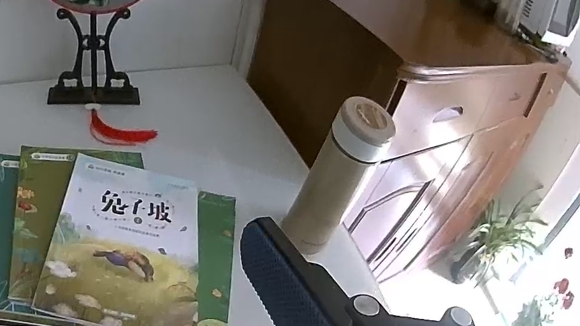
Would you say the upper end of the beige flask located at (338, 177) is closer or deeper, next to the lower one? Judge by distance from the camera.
closer
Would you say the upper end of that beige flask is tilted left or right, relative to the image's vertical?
right
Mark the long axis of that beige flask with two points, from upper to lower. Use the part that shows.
(376, 103) and (293, 247)
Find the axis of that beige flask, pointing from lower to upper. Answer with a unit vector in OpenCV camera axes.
[0.34, -0.70, -0.62]
